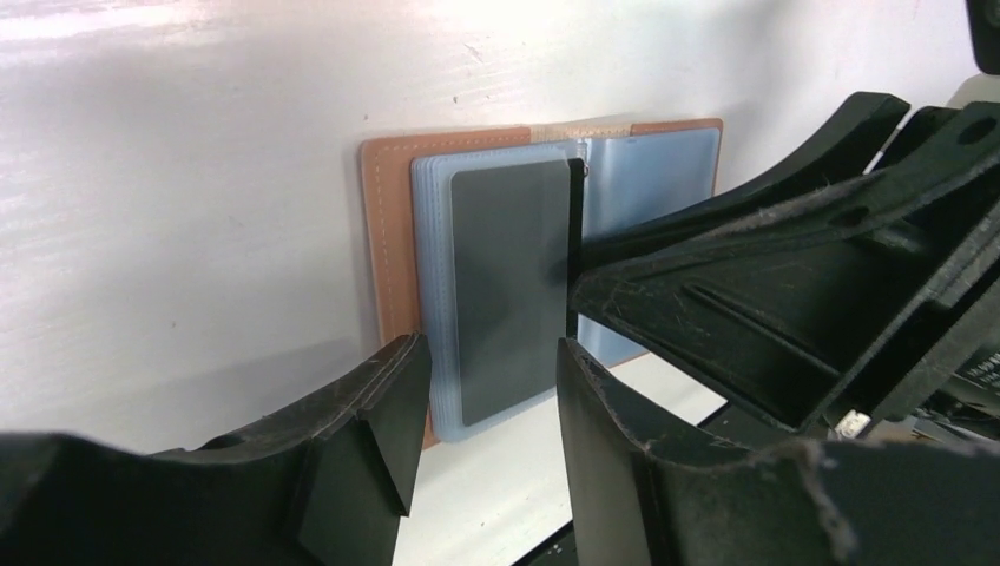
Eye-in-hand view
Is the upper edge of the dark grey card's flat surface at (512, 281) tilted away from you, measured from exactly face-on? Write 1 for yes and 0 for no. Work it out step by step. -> Normal (right, down, forward): [0.55, 0.30, -0.78]
Result: 0
